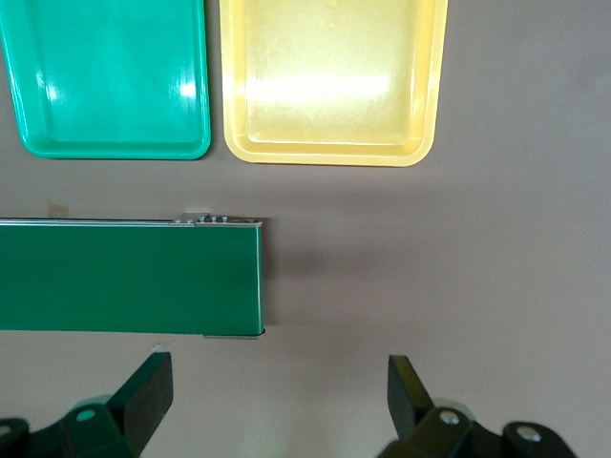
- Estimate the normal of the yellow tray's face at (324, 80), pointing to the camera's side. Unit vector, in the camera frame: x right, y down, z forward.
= x=-0.03, y=0.26, z=-0.97
